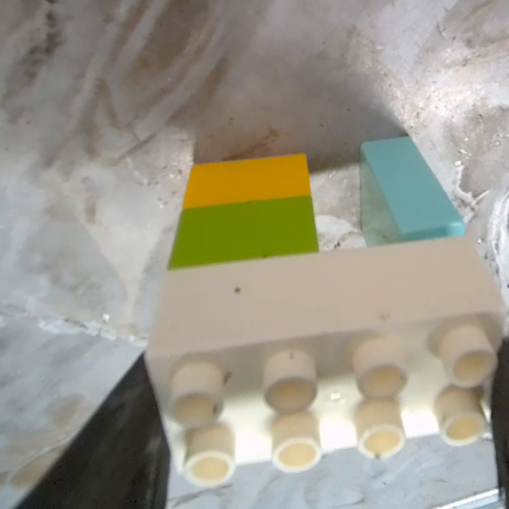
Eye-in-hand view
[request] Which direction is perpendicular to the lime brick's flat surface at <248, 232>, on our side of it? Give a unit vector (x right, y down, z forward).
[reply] [-0.12, -0.73, -0.67]
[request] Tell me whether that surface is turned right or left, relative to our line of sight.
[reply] Left
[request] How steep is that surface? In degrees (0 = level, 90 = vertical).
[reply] 89 deg
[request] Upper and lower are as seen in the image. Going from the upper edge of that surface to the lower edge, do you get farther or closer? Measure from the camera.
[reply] Closer
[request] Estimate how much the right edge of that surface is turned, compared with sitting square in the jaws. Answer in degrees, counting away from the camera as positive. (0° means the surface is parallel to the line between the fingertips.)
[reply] -2
